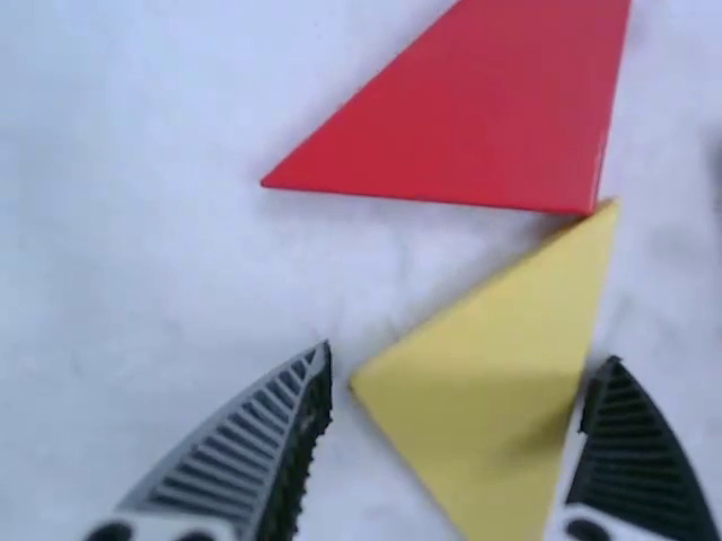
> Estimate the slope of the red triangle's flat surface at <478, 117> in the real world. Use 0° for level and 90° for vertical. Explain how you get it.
Normal (right, down, forward): x=-0.13, y=0.12, z=-0.98
Up: x=-0.11, y=0.17, z=-0.98
Result: 3 deg.
